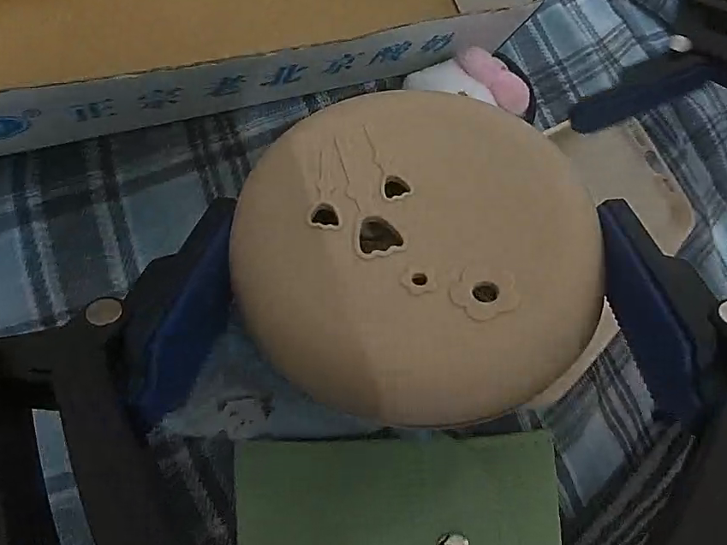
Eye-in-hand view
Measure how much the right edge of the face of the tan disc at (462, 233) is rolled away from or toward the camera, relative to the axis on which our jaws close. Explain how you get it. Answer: Normal (right, down, forward): x=-0.01, y=-0.41, z=-0.91
Line between the fingertips: x=1.00, y=0.02, z=-0.09
Result: Away by 4 degrees
